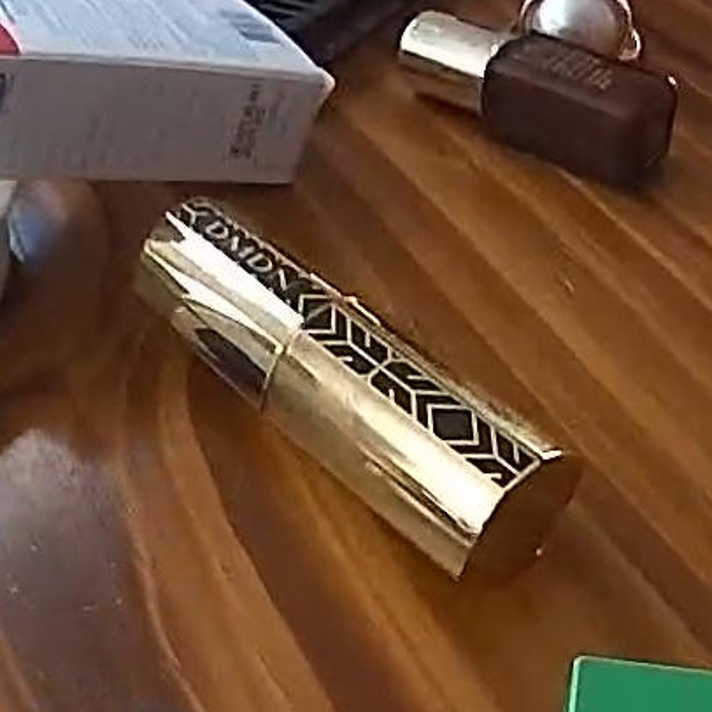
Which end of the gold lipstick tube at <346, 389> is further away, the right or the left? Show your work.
Ends: right <537, 551>; left <157, 226>
Axis, left to right (right, down, forward): x=0.65, y=0.53, z=-0.55
Result: Left.
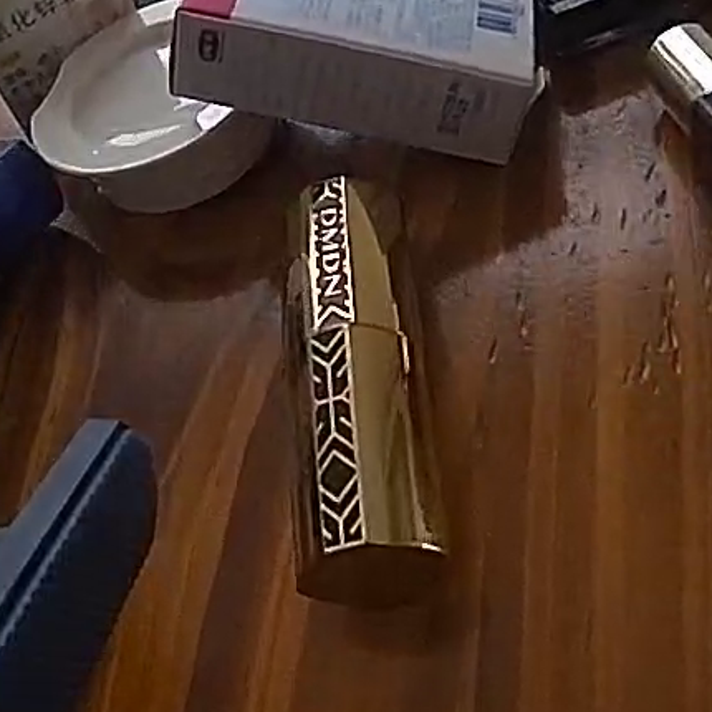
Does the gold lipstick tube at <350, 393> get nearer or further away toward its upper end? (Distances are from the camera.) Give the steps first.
Ends: upper <328, 178>; lower <376, 607>
Axis, lower to upper (right, down, forward): x=-0.09, y=-0.79, z=0.61
Result: Further away.
